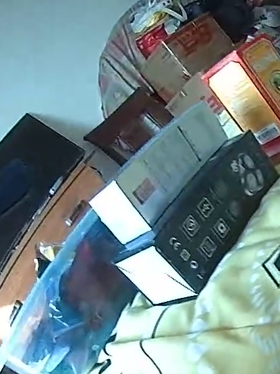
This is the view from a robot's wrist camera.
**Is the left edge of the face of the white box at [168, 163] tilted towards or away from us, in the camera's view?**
Towards

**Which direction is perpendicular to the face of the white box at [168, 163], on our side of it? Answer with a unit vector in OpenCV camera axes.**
[0.50, -0.30, -0.81]

